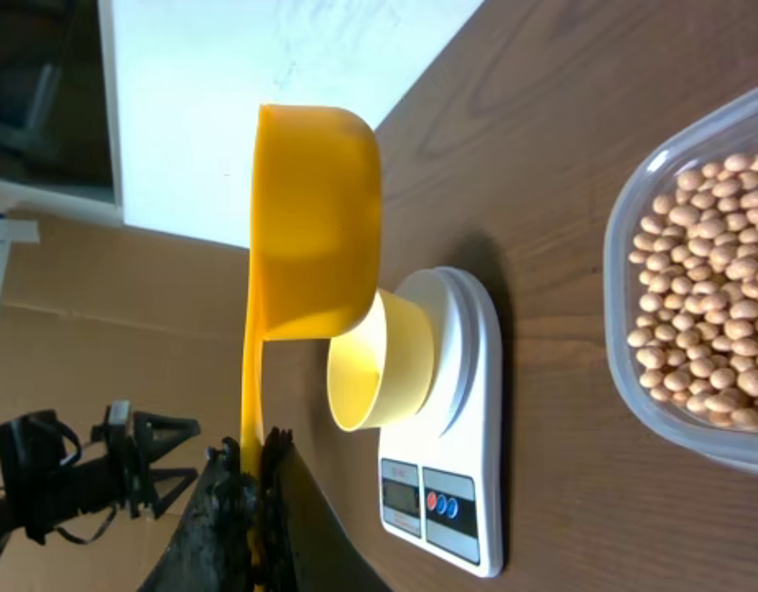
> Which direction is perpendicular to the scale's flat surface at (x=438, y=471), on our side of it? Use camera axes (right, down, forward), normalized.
(-0.90, -0.04, -0.42)
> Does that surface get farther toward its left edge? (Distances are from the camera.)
yes
